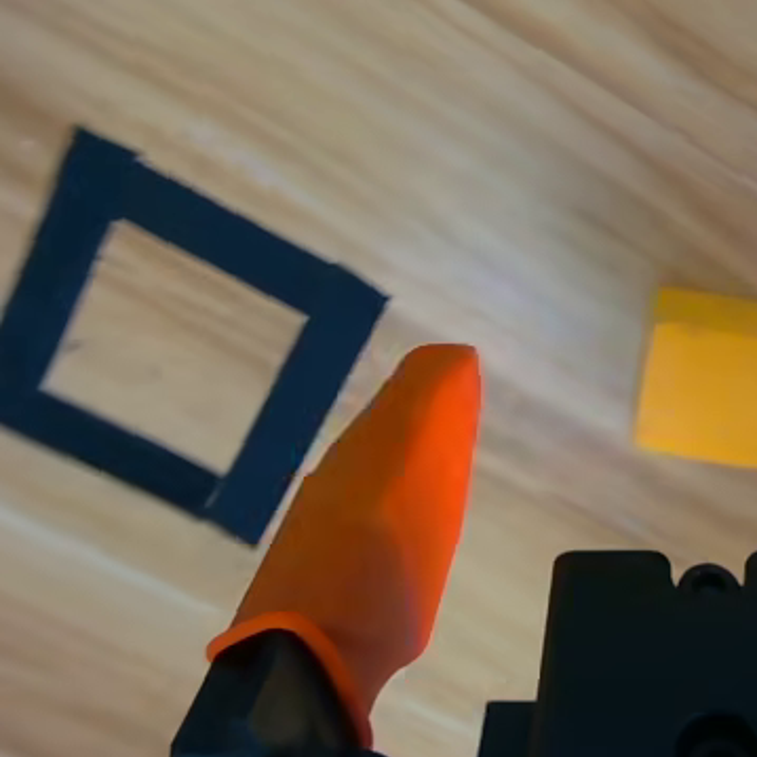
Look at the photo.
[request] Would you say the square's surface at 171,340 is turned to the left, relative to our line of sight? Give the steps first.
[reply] Normal (right, down, forward): (-0.30, 0.31, -0.90)
Result: Yes.
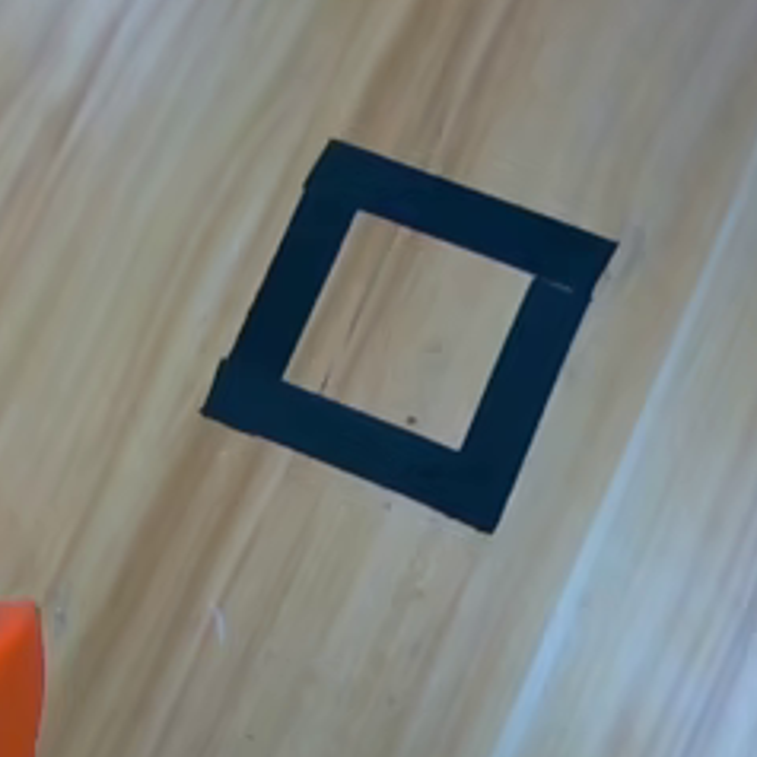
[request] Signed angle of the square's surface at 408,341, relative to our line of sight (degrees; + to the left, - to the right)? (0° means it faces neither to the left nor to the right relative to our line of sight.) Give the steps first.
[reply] Normal (right, down, forward): (-0.13, -0.29, -0.95)
Result: 7
